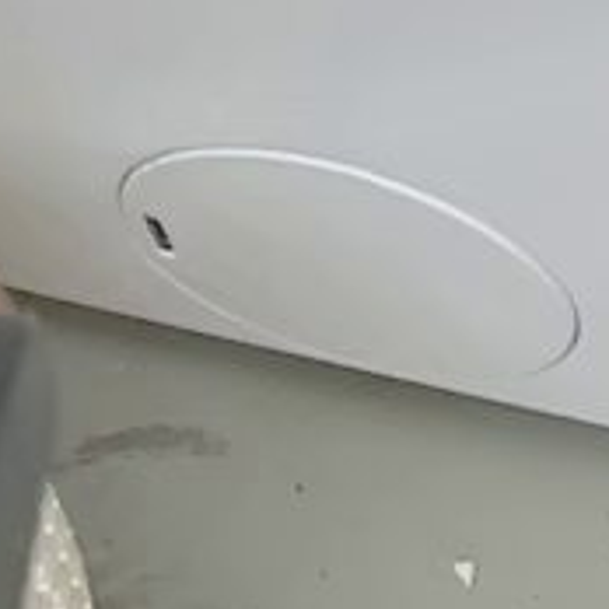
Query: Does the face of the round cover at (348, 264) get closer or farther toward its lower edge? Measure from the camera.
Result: farther
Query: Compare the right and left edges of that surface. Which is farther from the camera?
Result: the left edge
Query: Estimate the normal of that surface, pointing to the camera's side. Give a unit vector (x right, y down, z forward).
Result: (-0.30, 0.86, -0.41)
